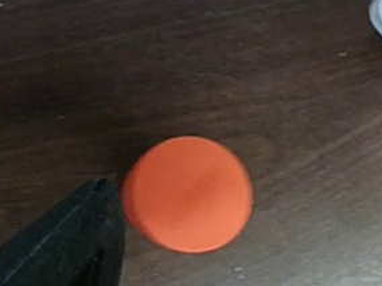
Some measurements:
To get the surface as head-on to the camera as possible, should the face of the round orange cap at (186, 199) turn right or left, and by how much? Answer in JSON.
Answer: {"turn": "left", "degrees": 10}
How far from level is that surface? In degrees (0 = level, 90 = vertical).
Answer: 1 deg
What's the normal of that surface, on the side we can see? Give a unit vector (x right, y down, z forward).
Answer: x=0.18, y=-0.15, z=-0.97
